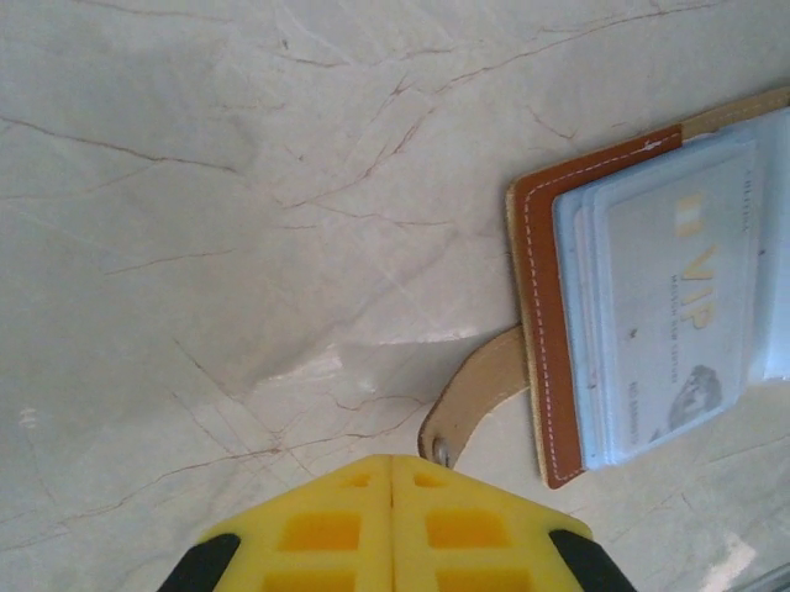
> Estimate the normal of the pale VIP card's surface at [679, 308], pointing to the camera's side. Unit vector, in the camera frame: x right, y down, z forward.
x=0.38, y=0.28, z=-0.88
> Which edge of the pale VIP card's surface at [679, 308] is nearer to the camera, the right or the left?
The left edge.
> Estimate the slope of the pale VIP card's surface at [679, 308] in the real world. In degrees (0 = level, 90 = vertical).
1 degree.
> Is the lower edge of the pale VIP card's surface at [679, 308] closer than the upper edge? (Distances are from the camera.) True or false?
False.
